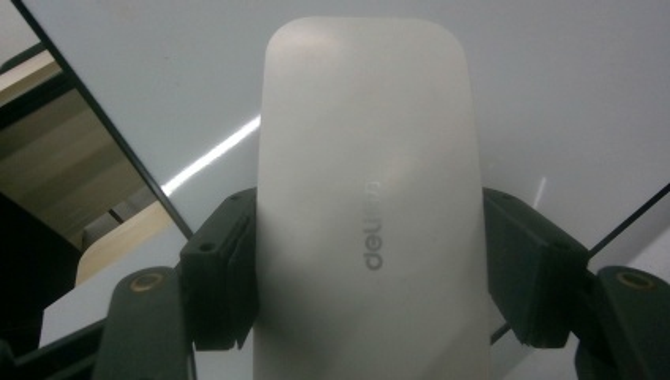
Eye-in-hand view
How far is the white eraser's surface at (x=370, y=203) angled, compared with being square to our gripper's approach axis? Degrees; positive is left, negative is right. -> -2
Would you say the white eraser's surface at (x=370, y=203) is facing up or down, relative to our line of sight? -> up
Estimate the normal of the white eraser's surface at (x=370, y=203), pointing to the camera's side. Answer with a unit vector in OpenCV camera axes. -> (0.02, -0.19, -0.98)
